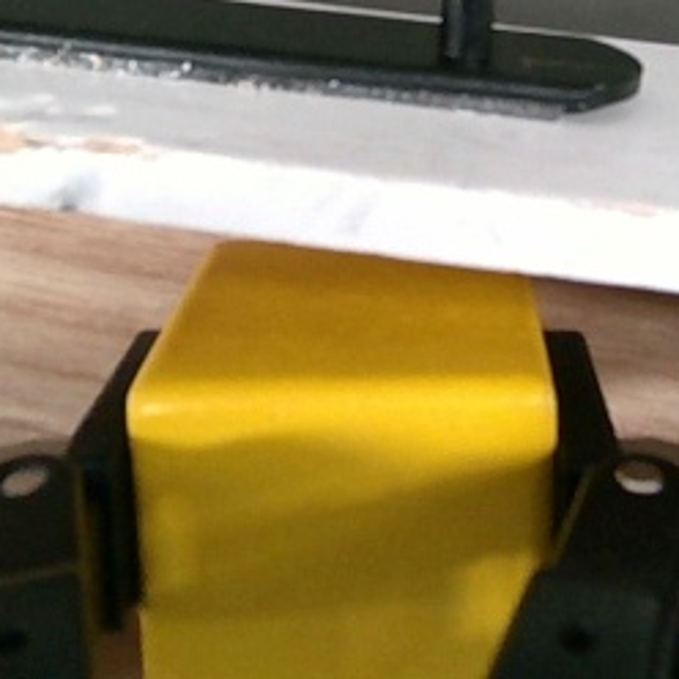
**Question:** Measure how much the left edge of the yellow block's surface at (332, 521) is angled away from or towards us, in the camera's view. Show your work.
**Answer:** Normal (right, down, forward): (0.00, 0.47, -0.88)
Result: 0°

